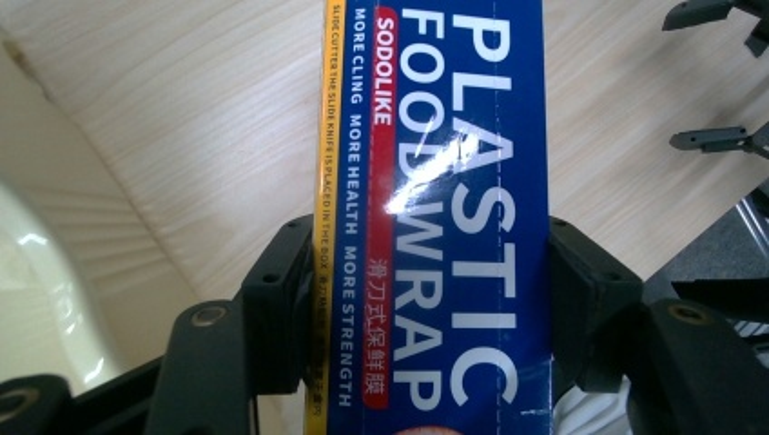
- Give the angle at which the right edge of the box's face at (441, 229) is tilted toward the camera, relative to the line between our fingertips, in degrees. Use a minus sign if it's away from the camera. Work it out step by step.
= Normal (right, down, forward): [0.09, -0.16, -0.98]
Line between the fingertips: [1.00, 0.01, 0.00]
Result: -5
